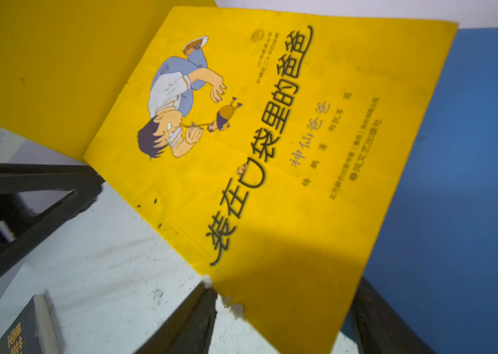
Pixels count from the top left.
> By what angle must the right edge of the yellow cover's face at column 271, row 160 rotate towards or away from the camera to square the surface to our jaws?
turn it away from the camera by 21 degrees
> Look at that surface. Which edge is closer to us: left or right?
the right edge
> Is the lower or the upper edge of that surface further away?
the upper edge
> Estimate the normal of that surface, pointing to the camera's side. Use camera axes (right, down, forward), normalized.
[-0.48, -0.24, -0.84]
